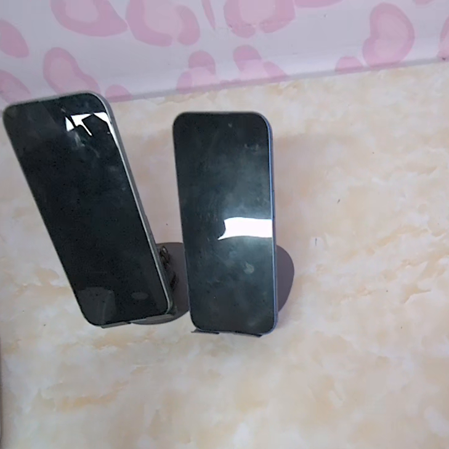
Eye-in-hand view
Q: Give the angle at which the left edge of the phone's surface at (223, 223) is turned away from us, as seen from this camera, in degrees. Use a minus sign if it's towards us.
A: 21
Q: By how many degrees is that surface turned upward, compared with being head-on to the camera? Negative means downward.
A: -1
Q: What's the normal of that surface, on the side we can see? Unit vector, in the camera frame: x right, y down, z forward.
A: x=-0.36, y=0.02, z=-0.93
